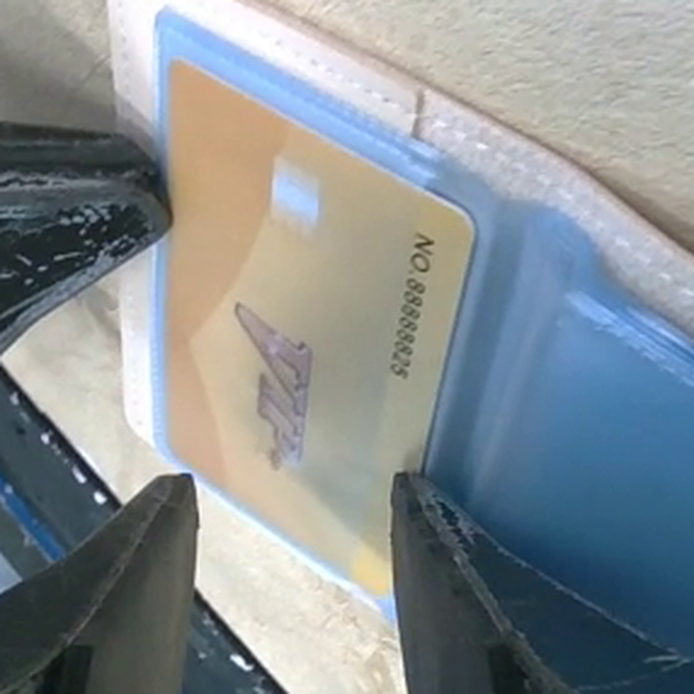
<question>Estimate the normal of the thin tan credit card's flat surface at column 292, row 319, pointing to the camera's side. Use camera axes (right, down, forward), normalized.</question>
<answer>[-0.64, 0.49, -0.60]</answer>
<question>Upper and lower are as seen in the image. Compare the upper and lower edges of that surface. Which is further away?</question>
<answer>the lower edge</answer>
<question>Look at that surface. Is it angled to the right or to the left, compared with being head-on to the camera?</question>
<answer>to the left</answer>
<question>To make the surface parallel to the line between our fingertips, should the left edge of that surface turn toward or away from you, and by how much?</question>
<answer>turn it 42° toward me</answer>
